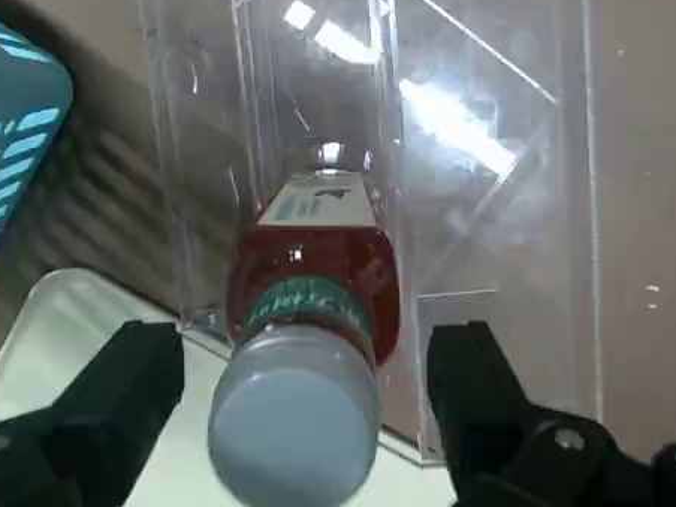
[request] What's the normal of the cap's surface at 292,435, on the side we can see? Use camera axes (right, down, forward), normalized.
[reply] x=-0.04, y=0.25, z=-0.97
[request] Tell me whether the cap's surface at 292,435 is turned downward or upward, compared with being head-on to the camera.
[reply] Down.
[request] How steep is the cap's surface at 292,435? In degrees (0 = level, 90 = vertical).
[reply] 3 deg.
